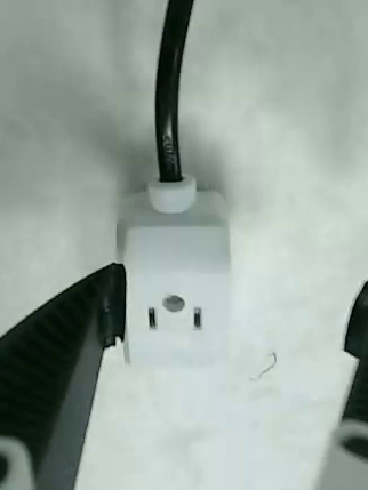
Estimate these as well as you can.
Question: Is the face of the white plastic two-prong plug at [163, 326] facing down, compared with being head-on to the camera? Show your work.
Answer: Normal (right, down, forward): x=0.02, y=0.51, z=-0.86
Result: Yep

